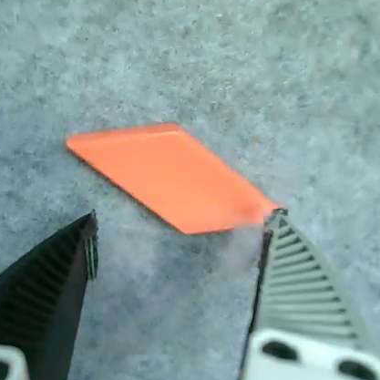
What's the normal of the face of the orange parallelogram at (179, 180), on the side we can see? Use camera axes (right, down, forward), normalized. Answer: x=0.18, y=0.38, z=-0.91
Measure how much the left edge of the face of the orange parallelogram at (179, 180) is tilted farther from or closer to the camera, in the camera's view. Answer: 10 degrees closer to the camera
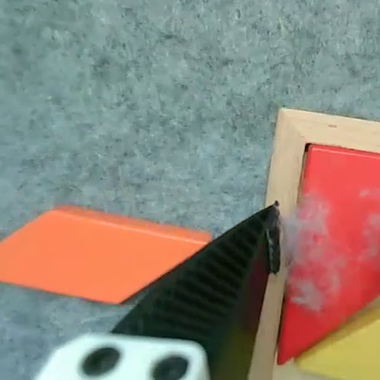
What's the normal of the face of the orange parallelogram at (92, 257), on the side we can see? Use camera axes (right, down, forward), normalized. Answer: x=-0.22, y=0.13, z=-0.97
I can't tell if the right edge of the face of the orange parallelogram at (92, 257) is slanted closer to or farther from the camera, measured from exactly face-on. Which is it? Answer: closer to the camera
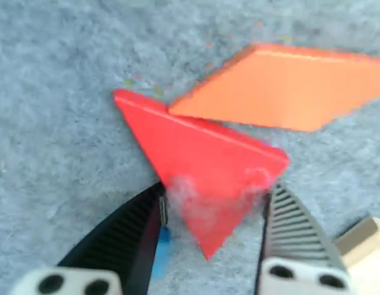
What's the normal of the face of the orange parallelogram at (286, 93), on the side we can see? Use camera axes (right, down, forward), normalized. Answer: x=-0.07, y=0.65, z=-0.76
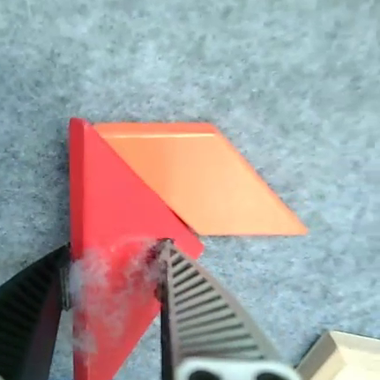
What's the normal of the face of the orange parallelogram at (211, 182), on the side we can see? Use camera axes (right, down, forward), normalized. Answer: x=0.11, y=0.54, z=-0.83
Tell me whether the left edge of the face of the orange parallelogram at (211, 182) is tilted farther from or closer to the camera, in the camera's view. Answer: closer to the camera
